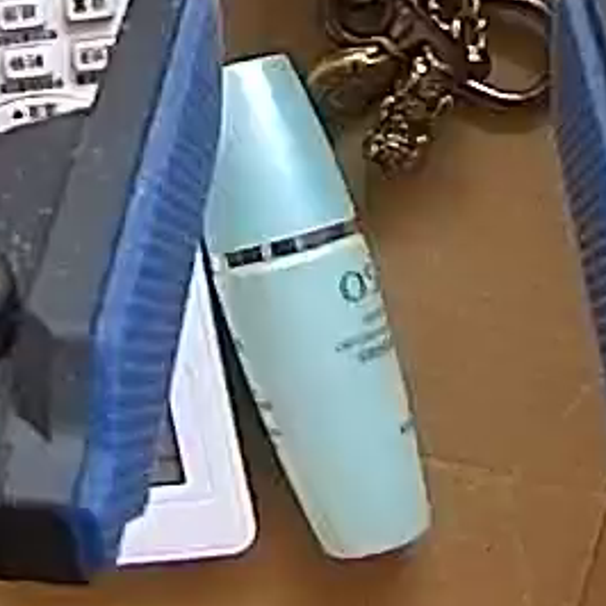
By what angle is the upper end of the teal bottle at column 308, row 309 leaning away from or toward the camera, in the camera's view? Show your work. Ends: upper column 248, row 58; lower column 373, row 558
Axis, lower to upper (right, down, forward): (-0.23, -0.97, -0.11)
Result: toward the camera by 7 deg
